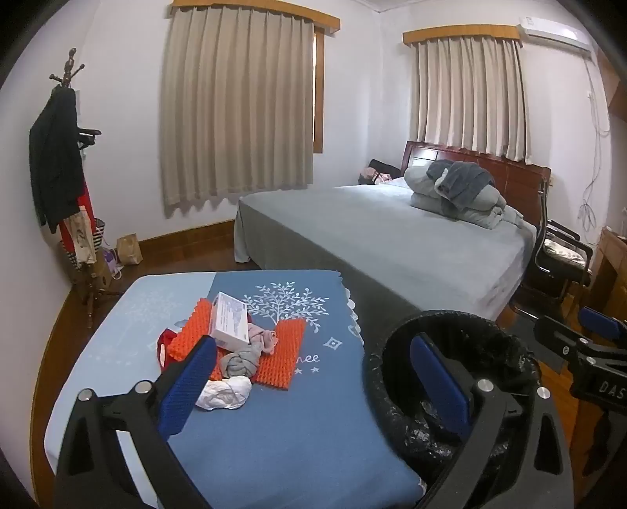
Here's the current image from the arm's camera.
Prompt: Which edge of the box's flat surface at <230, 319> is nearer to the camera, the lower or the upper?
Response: Lower.

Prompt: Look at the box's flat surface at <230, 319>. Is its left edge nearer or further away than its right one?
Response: Nearer.

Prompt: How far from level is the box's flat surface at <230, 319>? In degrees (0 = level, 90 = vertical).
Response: 37°.

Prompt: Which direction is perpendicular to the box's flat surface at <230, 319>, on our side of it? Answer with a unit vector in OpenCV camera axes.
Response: x=0.59, y=-0.79, z=-0.17

